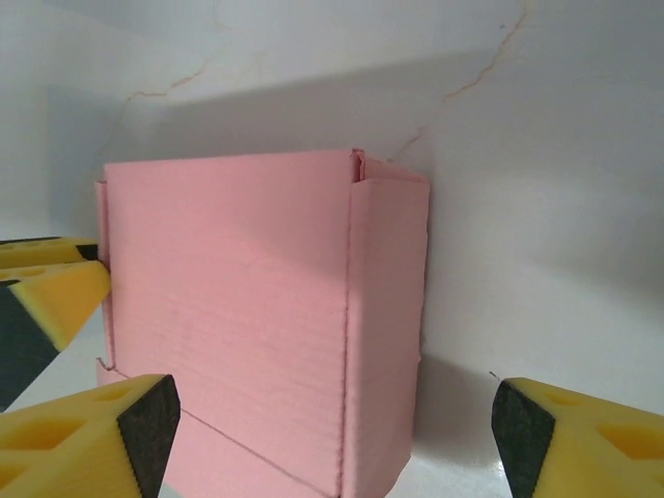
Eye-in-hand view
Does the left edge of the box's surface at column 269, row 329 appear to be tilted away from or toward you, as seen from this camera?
Away.
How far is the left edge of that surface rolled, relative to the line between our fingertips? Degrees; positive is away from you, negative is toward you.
36
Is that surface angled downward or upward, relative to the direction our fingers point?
Up.
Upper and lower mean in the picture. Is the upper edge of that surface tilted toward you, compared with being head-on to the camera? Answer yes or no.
Yes.
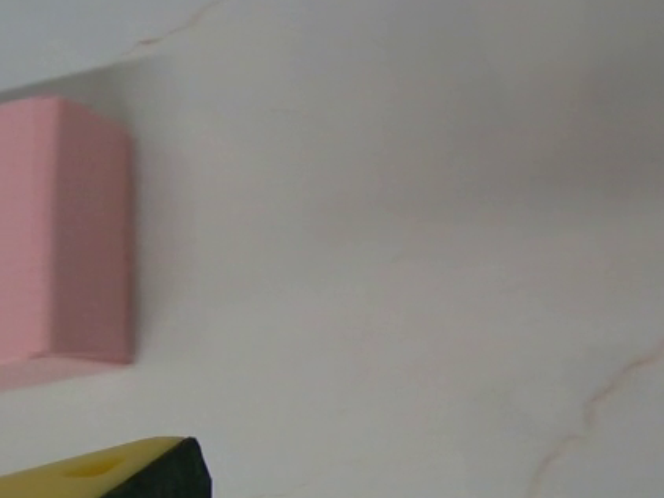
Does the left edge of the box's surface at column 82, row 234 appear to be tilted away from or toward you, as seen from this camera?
Toward.
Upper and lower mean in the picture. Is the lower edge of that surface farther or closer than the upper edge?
Closer.
